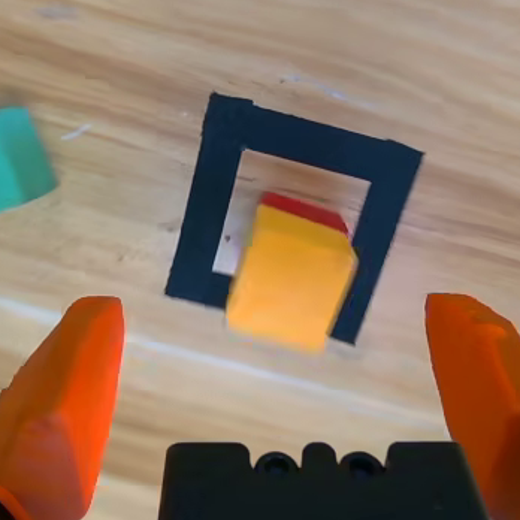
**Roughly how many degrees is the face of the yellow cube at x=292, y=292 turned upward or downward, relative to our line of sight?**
18 degrees down

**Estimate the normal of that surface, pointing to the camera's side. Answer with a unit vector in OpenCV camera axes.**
x=-0.05, y=0.26, z=-0.96

